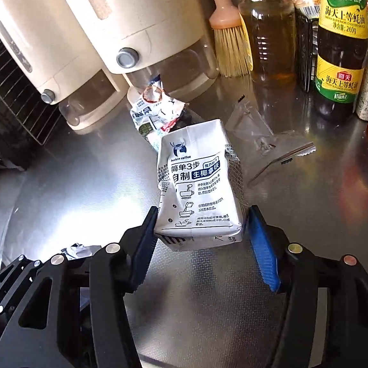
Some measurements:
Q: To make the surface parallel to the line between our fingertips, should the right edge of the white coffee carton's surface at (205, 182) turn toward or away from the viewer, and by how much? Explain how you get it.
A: Normal (right, down, forward): (-0.44, -0.43, -0.78)
Line between the fingertips: (1.00, 0.01, -0.09)
Result: turn it 22 deg away from the viewer
